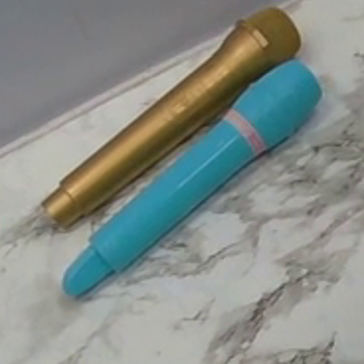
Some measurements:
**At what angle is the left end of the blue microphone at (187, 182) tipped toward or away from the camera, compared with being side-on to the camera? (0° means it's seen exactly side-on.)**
6° toward the camera

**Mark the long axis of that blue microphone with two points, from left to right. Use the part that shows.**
(65, 291) and (311, 72)

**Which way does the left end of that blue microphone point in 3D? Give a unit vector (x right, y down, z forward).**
x=-0.75, y=0.66, z=-0.09

